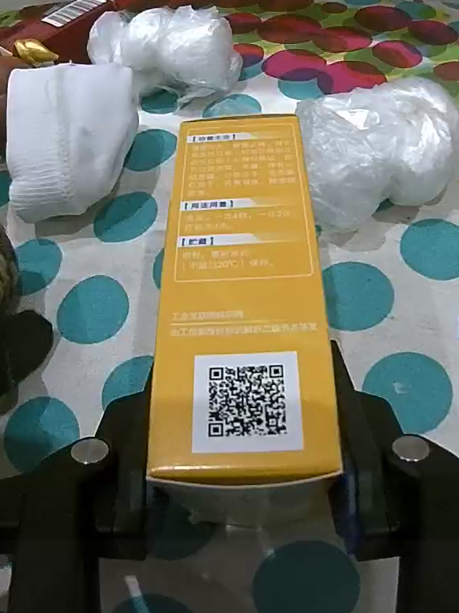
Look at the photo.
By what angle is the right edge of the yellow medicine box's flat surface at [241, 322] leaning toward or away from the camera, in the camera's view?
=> Toward by 3°
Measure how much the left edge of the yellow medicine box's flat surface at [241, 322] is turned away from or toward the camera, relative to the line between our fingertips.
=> Away by 3°
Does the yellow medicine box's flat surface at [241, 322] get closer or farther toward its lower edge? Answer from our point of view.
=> Closer
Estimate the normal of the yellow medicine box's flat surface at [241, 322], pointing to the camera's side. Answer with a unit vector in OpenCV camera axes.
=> x=-0.07, y=-0.50, z=-0.86
